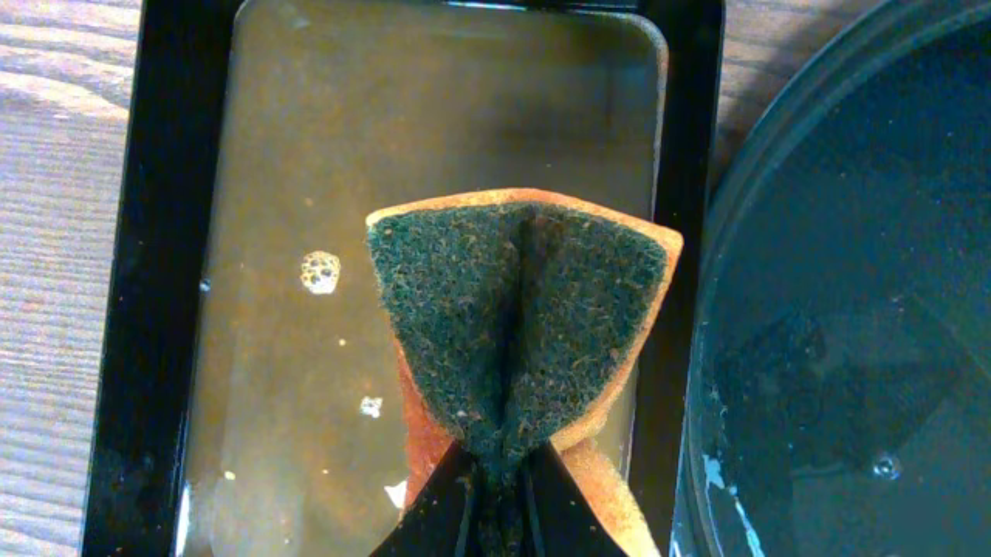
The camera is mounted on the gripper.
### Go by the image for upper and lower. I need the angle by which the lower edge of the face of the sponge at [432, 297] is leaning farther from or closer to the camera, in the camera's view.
farther from the camera by 2°

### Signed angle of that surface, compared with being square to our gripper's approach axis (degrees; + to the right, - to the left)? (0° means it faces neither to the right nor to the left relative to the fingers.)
0

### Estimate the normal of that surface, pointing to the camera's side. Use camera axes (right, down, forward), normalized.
(-0.01, 0.00, -1.00)

